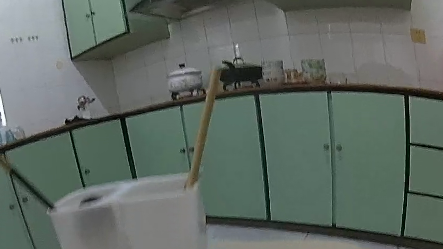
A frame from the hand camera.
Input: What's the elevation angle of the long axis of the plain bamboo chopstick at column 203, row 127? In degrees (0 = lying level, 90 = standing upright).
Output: 69°
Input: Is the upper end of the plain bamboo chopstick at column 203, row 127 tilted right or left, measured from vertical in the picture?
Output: Right
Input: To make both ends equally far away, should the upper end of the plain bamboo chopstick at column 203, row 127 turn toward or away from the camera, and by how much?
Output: Turn it 1° toward the camera
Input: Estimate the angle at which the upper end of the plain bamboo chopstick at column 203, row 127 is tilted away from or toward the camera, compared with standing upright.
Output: 4° away from the camera
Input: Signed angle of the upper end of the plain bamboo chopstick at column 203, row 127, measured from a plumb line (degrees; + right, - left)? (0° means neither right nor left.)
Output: 21
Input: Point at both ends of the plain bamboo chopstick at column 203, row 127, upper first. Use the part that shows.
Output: column 217, row 67 and column 190, row 188
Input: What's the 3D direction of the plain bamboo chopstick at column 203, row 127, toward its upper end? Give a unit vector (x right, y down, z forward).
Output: (0.22, -0.97, 0.03)
